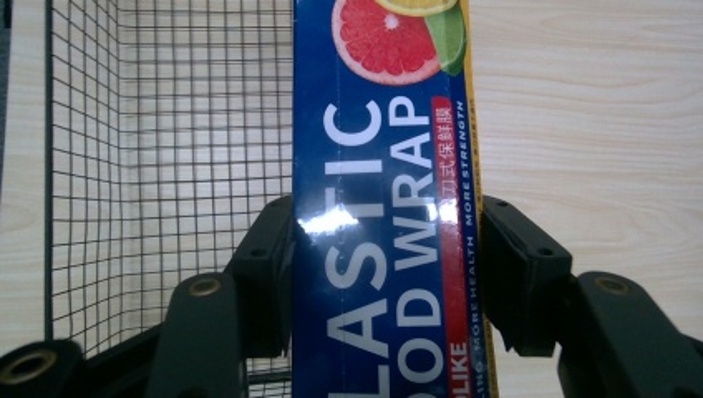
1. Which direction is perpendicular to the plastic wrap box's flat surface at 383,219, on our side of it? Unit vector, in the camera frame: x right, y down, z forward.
(-0.02, -0.14, -0.99)
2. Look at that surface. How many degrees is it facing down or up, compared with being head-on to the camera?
4 degrees up
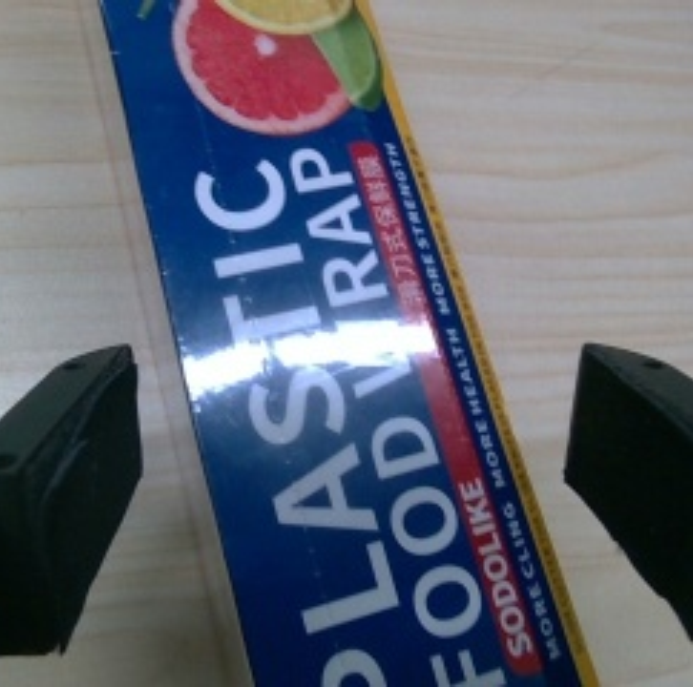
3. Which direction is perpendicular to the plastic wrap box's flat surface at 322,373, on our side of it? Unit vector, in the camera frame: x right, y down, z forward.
(0.23, -0.25, -0.94)
